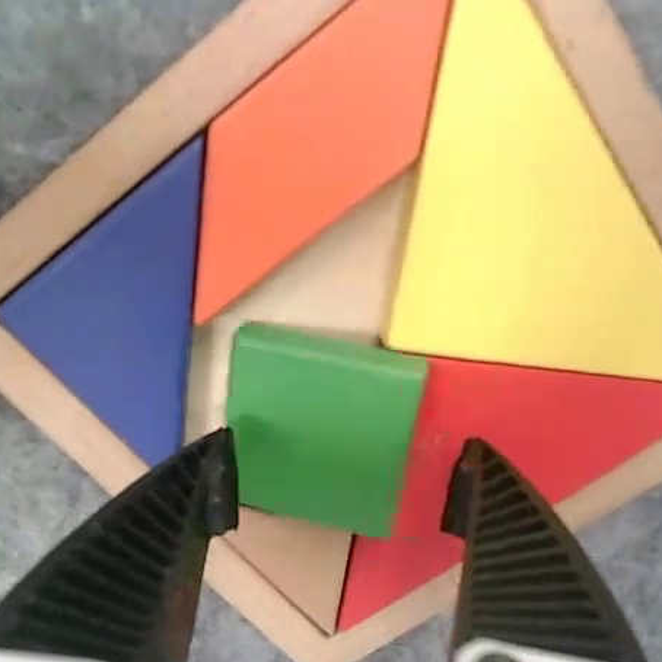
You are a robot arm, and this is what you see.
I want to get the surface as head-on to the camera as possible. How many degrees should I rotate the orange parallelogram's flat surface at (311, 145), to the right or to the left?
turn it to the left by 4 degrees
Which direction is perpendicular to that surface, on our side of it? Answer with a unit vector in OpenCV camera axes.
(0.10, 0.33, -0.94)
